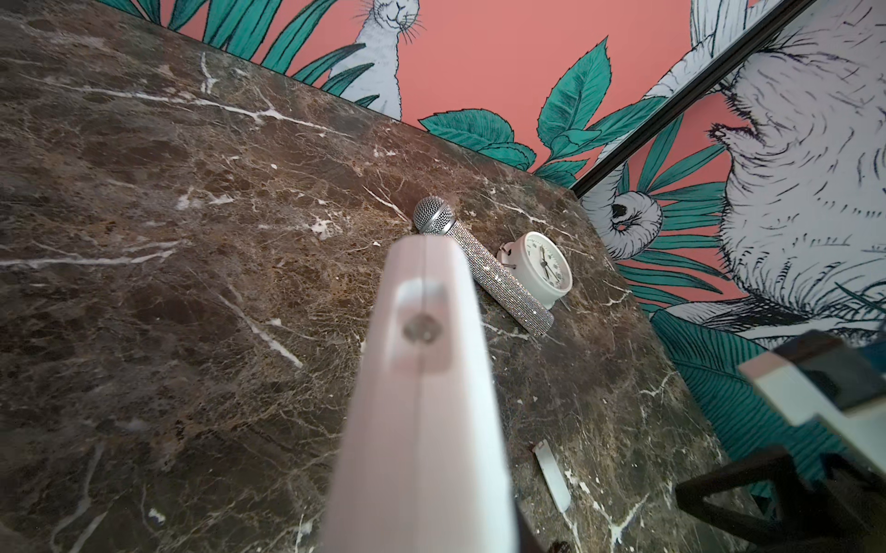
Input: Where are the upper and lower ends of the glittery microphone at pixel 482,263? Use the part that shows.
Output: 422,198 and 546,332
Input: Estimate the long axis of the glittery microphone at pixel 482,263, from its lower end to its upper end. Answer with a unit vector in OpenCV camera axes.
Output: [-0.70, -0.69, -0.18]
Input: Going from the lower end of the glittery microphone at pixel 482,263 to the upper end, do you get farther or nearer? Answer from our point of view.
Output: Nearer
